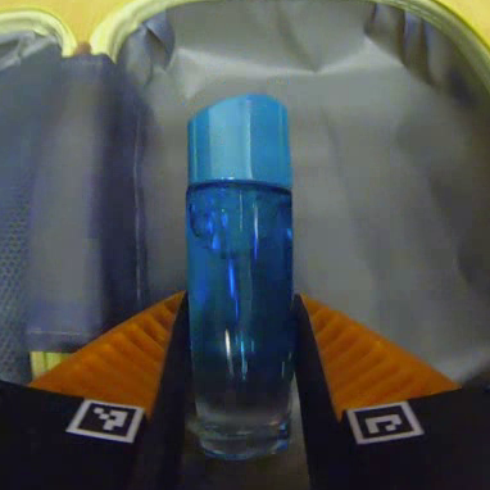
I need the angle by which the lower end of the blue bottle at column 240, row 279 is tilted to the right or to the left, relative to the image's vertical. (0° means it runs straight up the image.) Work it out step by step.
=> Ends: lower column 242, row 458; upper column 240, row 95
Result: 0 deg.
